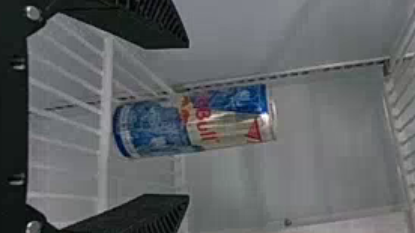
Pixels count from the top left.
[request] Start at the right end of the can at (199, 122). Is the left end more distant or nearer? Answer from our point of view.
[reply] more distant
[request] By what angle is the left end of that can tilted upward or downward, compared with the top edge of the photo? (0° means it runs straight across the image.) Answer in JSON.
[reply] {"direction": "down", "degrees": 9}
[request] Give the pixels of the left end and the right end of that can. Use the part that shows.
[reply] (113, 136) and (275, 111)
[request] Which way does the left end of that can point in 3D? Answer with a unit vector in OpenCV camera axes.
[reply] [-0.95, 0.15, 0.27]
